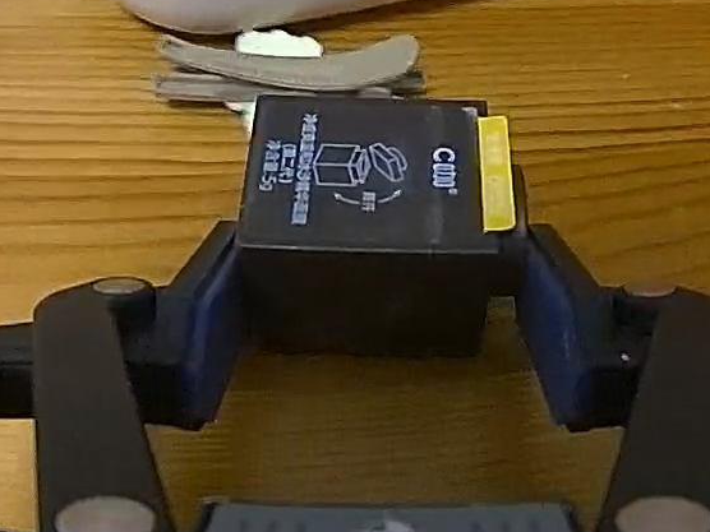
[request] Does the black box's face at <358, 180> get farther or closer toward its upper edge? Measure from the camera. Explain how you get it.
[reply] Normal (right, down, forward): x=-0.02, y=-0.56, z=-0.83
Result: Farther.
